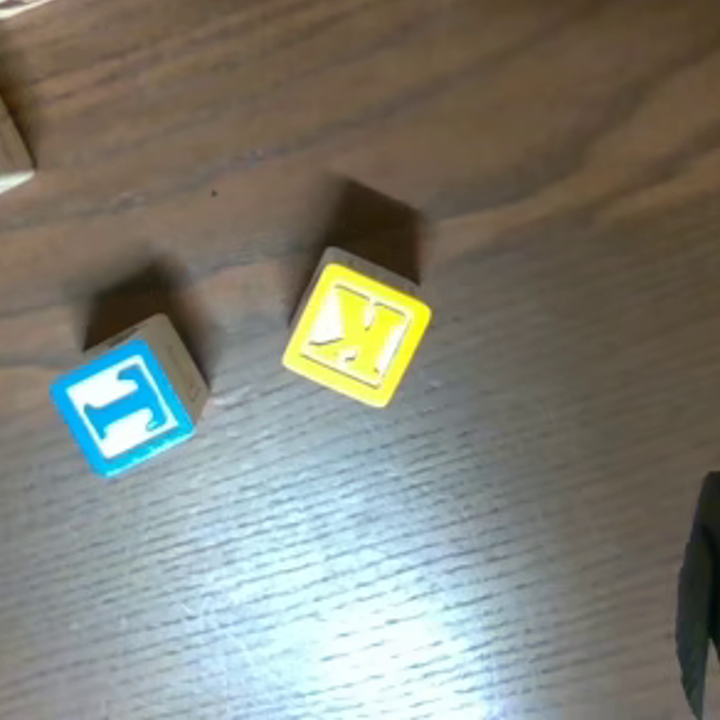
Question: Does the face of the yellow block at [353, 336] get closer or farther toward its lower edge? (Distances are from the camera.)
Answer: Farther.

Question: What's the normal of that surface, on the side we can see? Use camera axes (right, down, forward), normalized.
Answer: [0.03, 0.27, -0.96]

